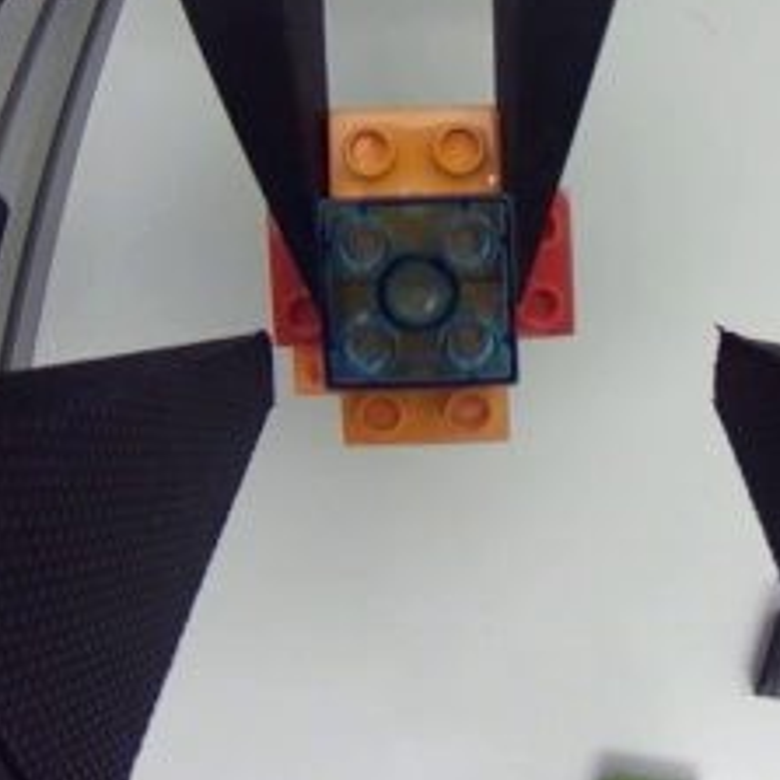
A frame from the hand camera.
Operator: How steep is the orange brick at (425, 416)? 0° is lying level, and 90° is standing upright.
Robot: 8 degrees
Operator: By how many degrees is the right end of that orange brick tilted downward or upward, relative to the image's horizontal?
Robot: upward by 2 degrees
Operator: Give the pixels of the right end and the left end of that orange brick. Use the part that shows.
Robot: (507, 412) and (343, 417)
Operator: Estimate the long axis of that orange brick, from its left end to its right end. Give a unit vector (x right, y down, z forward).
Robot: [1.00, -0.03, -0.01]
